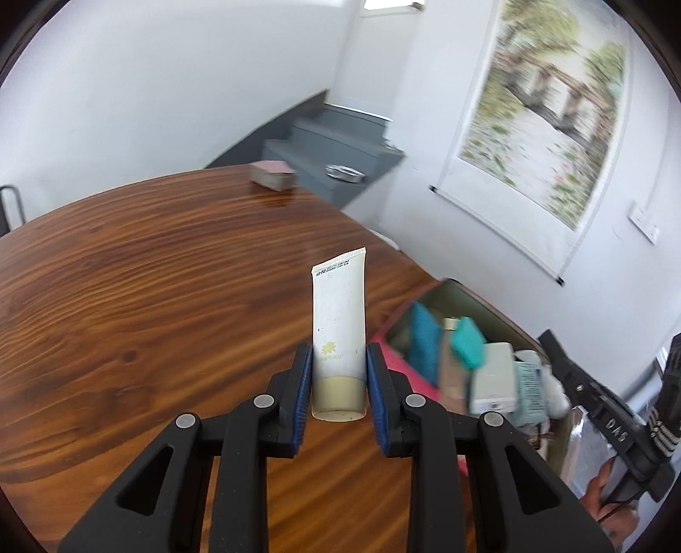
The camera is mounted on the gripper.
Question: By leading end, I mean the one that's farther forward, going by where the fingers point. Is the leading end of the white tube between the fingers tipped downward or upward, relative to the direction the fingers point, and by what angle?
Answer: Upward by 43°.

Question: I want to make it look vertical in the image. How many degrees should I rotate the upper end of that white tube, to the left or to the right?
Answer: Turn it to the left by 1°.

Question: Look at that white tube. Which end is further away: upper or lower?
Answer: The upper end.

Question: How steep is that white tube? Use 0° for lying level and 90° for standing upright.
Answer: 18°.

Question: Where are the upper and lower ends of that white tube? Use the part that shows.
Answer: 341,246 and 337,422

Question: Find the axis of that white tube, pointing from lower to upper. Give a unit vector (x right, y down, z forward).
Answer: (0.02, -0.83, 0.55)

